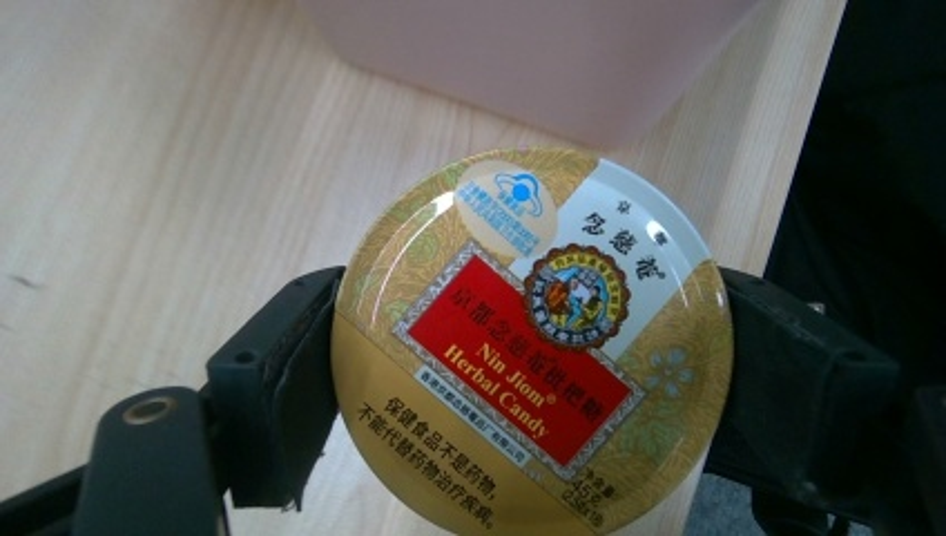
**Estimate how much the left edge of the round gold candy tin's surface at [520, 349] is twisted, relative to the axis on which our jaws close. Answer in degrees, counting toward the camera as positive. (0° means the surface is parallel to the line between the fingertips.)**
-2

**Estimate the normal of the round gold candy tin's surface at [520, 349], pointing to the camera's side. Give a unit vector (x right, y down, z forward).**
(-0.03, 0.03, -1.00)

